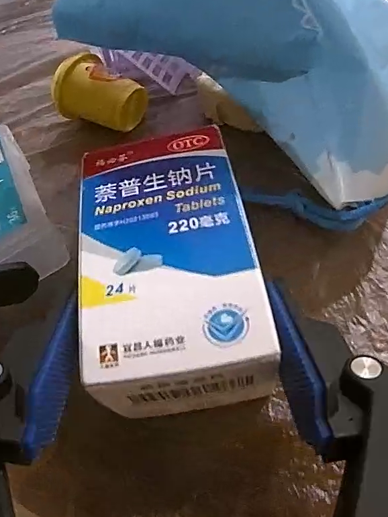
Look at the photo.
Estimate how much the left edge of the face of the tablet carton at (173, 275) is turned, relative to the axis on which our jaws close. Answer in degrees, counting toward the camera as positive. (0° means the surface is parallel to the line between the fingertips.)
-10
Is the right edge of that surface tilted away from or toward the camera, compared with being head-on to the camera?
Toward the camera.
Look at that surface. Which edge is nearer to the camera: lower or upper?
The lower edge.
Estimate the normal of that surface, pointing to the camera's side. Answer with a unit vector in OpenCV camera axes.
[-0.14, -0.49, -0.86]
